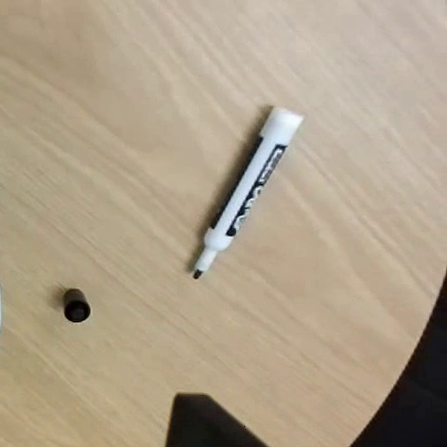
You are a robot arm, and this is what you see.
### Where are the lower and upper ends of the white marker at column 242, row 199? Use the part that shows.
column 195, row 278 and column 293, row 112

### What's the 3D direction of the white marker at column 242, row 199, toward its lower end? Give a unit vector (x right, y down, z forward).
[-0.43, 0.87, 0.23]

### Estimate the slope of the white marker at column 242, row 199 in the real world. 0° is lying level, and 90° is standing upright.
1°

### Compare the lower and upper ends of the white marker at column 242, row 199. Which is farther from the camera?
lower

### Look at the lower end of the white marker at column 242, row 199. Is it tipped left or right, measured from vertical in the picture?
left

